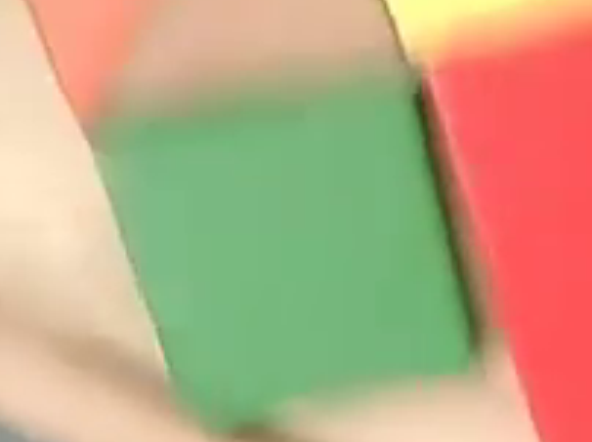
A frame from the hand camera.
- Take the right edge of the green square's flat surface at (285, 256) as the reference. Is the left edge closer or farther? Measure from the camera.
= farther
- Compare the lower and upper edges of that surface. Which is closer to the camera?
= the upper edge
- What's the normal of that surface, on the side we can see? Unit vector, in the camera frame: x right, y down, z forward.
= [-0.23, 0.19, -0.95]
